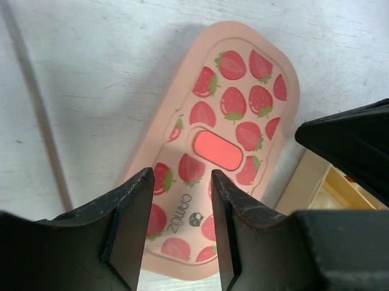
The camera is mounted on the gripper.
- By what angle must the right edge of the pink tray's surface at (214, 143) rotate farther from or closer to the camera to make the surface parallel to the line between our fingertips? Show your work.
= Normal (right, down, forward): [0.35, 0.05, -0.94]
Line between the fingertips: [1.00, 0.00, 0.01]
Result: turn it closer to the camera by 20°
